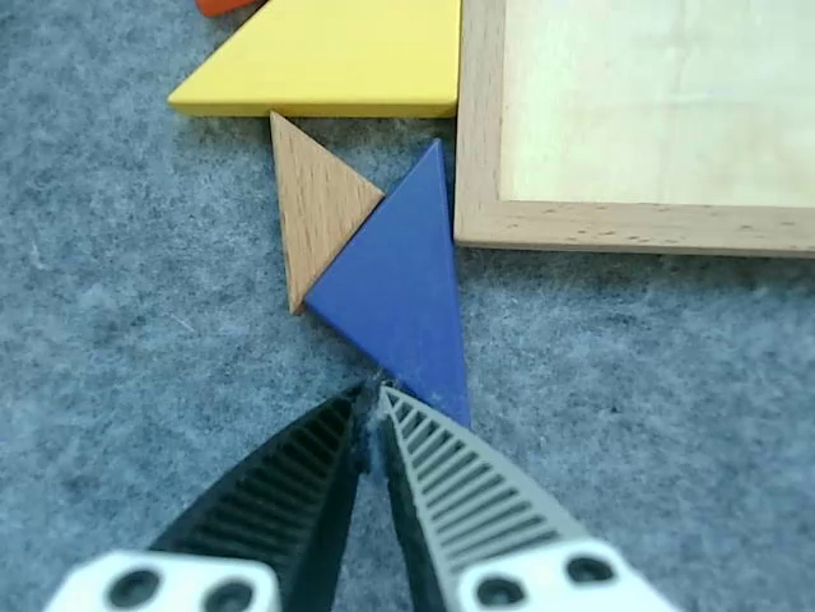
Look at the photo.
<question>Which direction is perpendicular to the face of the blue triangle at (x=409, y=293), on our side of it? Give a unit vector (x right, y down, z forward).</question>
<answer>[-0.06, -0.09, -0.99]</answer>
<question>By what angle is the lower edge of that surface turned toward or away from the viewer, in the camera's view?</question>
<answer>Toward by 7 degrees</answer>
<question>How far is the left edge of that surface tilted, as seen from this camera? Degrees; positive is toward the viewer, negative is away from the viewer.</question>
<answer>-3</answer>
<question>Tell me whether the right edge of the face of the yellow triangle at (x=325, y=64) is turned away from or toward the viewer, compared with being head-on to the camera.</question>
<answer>Toward</answer>
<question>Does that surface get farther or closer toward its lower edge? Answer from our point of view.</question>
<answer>Closer</answer>
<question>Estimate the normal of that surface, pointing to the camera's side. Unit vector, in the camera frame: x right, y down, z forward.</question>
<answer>[-0.09, -0.08, -0.99]</answer>
